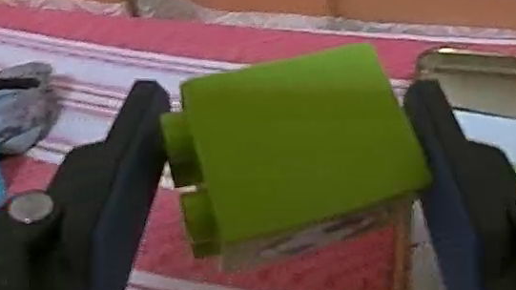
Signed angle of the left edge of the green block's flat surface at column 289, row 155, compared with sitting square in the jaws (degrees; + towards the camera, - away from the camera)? 3
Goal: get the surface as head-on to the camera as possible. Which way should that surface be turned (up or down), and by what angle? Turn it 22 deg down
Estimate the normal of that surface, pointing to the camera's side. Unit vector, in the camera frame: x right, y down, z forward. x=0.03, y=-0.38, z=-0.92
